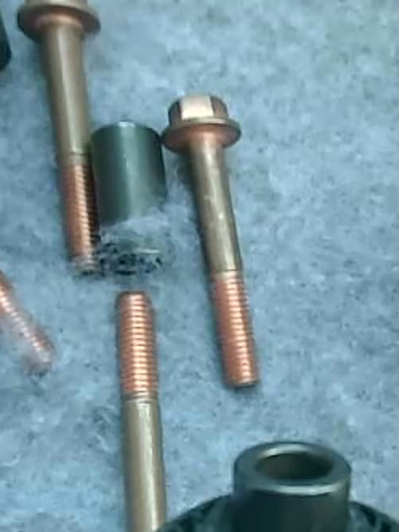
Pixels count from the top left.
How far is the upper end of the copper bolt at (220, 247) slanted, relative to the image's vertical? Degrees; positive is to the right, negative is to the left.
-10

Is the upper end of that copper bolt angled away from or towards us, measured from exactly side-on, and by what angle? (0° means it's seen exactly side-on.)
15 degrees away

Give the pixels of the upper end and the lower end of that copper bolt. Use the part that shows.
(194, 94) and (244, 386)

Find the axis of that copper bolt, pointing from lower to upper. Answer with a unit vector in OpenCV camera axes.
x=-0.15, y=-0.96, z=0.23

